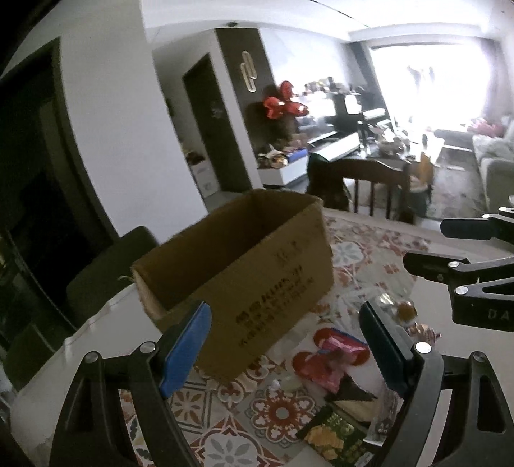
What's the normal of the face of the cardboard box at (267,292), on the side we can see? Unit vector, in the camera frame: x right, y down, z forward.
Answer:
(0.59, 0.25, -0.77)
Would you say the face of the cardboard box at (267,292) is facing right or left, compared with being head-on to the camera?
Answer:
right
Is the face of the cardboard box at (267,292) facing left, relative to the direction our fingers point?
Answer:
no
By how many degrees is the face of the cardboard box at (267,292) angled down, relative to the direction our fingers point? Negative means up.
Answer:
7
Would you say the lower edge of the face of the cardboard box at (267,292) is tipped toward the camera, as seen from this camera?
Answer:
no
